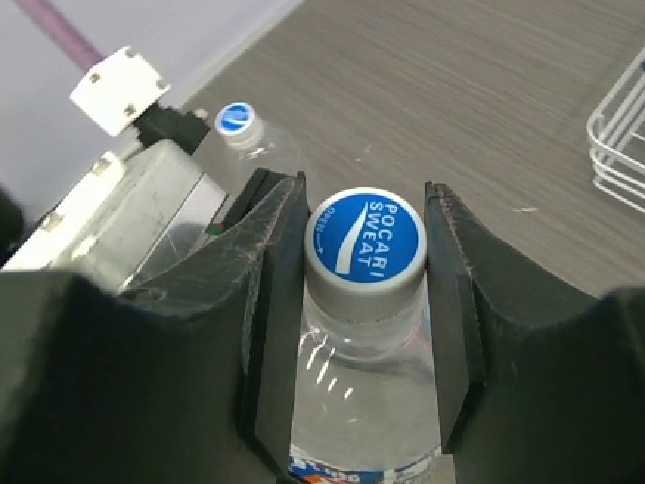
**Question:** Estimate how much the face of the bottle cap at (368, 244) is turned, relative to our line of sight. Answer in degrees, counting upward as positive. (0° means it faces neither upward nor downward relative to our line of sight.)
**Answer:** 29

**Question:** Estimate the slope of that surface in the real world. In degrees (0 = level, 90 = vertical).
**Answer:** 19°.

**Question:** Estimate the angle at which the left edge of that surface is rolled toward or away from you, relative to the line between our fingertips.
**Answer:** Toward by 7°.

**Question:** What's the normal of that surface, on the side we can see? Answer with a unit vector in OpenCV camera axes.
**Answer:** [0.05, -0.49, -0.87]

